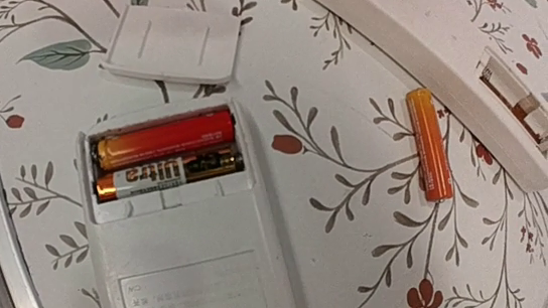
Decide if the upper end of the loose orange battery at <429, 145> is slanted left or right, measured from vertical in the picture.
left

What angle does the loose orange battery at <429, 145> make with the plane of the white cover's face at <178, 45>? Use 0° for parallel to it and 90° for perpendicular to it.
2°

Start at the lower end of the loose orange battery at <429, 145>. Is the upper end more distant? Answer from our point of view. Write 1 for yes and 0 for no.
1

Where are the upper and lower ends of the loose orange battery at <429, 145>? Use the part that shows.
<415, 89> and <440, 201>

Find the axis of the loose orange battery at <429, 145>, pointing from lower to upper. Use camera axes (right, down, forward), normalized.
[-0.11, -0.95, 0.28]

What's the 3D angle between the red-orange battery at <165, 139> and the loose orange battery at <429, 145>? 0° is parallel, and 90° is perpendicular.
80°

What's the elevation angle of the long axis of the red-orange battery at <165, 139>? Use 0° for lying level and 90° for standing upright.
1°

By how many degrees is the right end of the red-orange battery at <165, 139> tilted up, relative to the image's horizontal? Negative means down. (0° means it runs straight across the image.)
14

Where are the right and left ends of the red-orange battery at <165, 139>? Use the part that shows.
<233, 123> and <97, 157>

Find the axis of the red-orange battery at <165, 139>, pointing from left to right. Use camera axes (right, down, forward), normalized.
[0.95, -0.23, 0.21]

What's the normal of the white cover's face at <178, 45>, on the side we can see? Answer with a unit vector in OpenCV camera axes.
[0.17, -0.32, -0.93]

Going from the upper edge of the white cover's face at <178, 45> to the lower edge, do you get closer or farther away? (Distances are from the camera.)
closer

